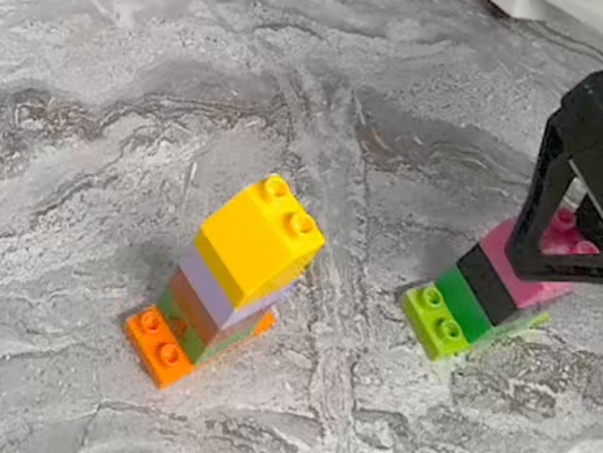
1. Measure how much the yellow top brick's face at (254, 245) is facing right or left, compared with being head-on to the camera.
12° left
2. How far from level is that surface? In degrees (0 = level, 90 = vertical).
39°
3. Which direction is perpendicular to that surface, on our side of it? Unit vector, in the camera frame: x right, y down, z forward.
x=-0.17, y=-0.11, z=-0.98
